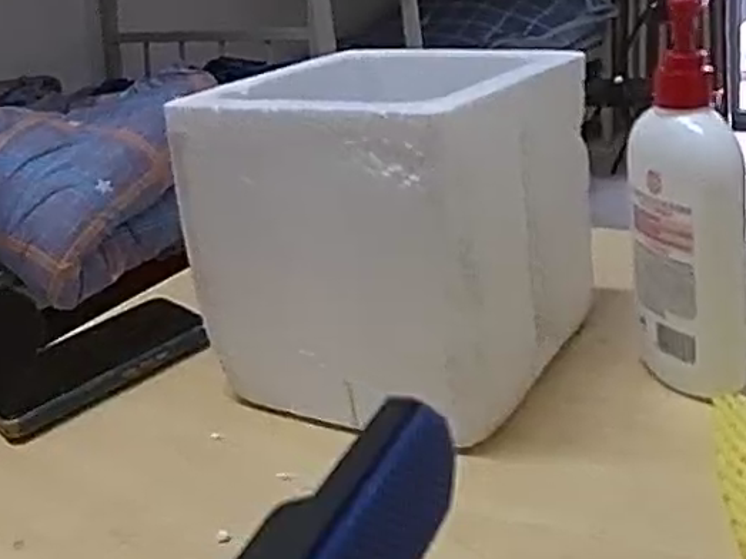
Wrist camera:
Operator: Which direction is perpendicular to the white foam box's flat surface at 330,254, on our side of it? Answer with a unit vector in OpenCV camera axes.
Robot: (-0.53, 0.38, -0.76)
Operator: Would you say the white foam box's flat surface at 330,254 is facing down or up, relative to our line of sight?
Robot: Down
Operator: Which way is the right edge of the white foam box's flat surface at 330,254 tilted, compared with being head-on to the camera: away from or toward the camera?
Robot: Toward
